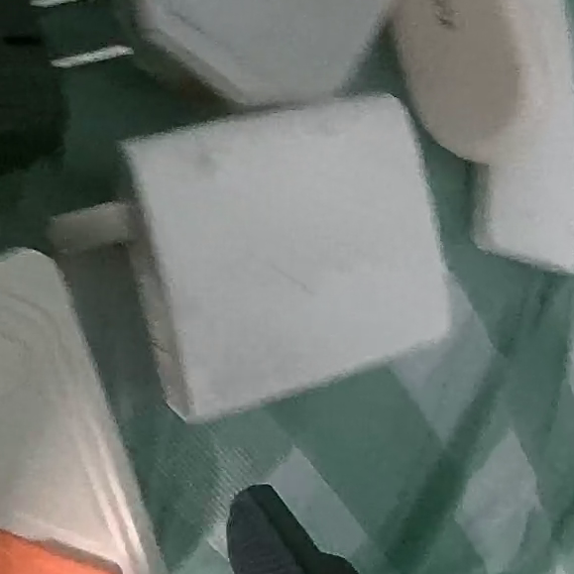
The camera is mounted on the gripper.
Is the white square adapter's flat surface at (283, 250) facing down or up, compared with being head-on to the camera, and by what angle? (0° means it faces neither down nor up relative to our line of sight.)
0 degrees.
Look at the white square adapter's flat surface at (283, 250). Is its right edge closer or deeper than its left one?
Deeper.
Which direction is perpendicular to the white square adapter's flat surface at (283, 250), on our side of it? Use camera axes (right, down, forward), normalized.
x=0.43, y=0.06, z=-0.90
